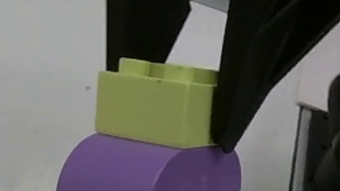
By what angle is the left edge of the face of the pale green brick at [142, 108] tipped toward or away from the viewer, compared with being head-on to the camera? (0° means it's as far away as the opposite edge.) Away by 33 deg.
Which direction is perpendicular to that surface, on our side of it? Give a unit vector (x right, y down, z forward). x=-0.50, y=-0.04, z=-0.86
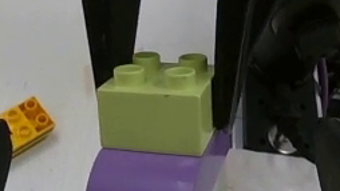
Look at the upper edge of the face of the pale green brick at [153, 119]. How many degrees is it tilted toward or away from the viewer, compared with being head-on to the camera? Toward by 24 deg.
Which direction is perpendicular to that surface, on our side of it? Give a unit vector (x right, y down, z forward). x=-0.29, y=0.35, z=-0.89
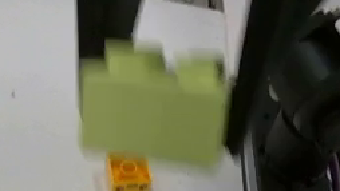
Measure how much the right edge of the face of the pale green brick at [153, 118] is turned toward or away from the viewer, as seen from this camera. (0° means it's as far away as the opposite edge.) Toward by 15 deg.
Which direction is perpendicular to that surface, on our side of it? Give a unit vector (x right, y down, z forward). x=-0.22, y=0.25, z=-0.94
